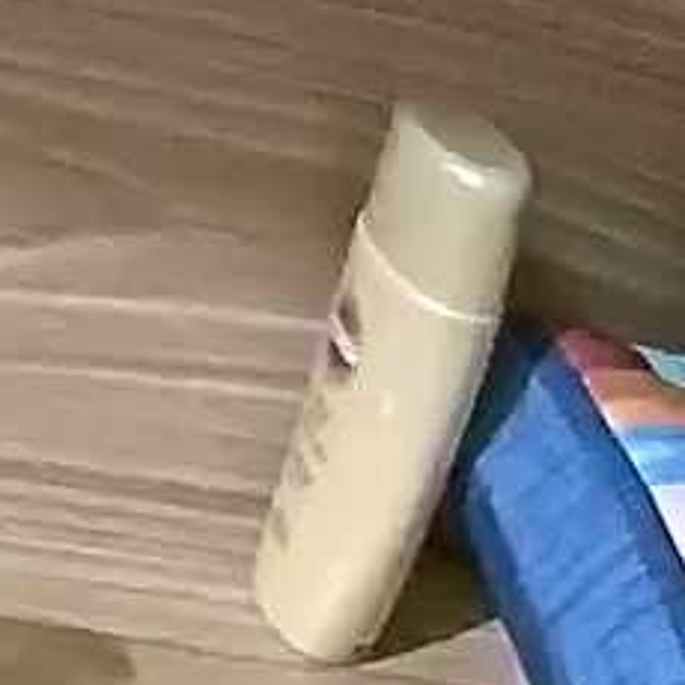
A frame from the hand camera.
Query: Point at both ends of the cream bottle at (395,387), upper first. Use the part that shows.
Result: (471,116) and (302,653)
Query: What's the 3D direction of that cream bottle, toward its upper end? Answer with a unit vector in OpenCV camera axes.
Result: [0.28, -0.87, -0.41]
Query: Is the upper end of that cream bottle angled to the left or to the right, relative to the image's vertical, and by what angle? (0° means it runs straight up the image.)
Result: To the right by 17°
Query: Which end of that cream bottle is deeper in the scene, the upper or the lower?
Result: The lower end
